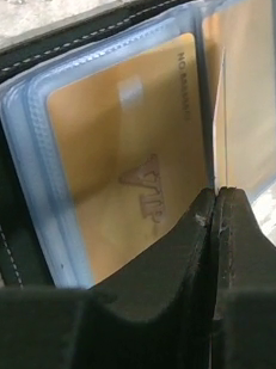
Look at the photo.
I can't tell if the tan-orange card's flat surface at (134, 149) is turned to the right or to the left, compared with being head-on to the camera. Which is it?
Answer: To the right
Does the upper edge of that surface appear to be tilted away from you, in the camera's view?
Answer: No
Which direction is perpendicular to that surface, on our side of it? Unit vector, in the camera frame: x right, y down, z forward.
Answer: [0.65, 0.38, -0.66]
